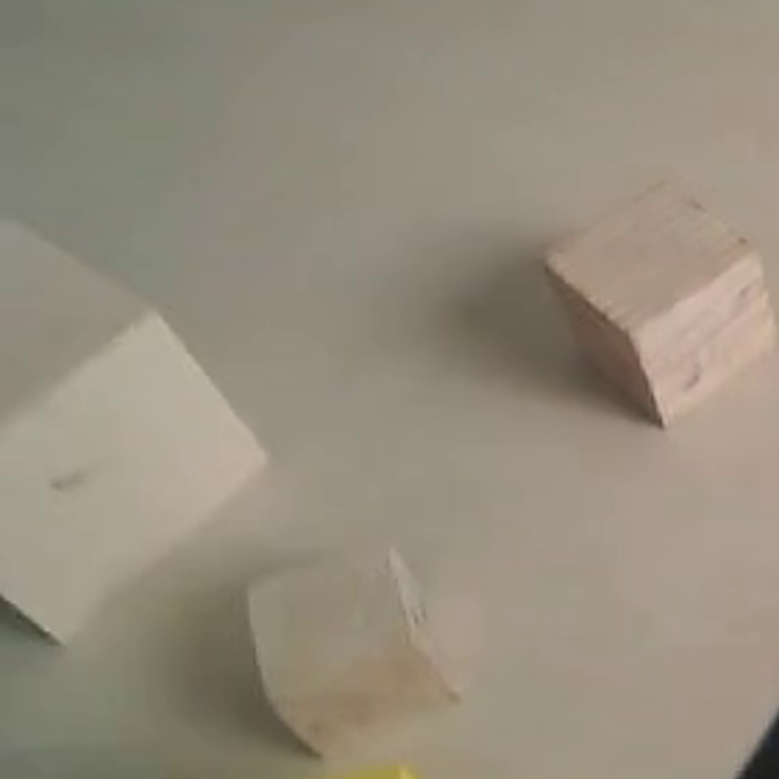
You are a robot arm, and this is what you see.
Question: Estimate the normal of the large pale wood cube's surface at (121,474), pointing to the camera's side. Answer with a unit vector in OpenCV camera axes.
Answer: [0.68, 0.50, -0.54]

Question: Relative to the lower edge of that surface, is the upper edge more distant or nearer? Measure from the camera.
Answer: Nearer.

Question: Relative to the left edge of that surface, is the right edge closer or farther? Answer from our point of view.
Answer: Farther.

